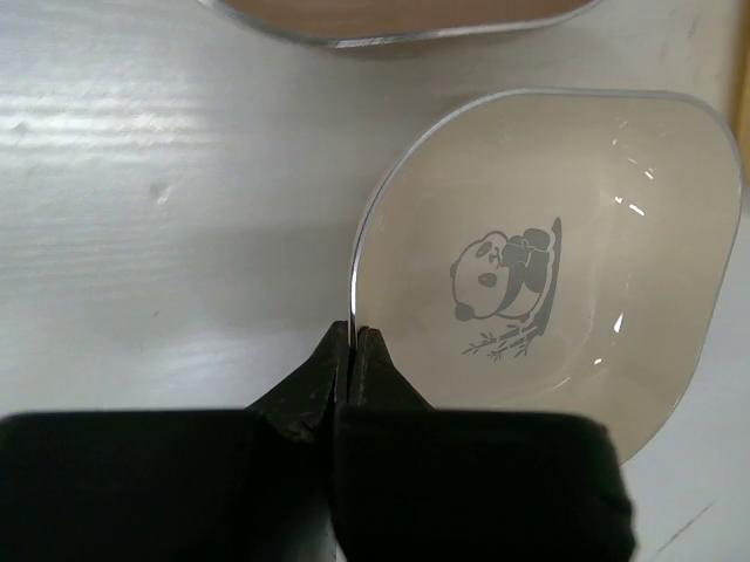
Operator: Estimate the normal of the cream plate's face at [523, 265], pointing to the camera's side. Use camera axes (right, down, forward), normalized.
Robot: [0.26, 0.31, -0.91]
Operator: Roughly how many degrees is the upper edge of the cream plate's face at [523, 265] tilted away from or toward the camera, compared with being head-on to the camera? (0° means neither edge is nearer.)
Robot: toward the camera by 20°
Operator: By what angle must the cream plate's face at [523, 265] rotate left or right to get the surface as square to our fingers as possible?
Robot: turn it left by 18°
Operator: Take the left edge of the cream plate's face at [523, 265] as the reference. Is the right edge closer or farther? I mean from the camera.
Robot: farther
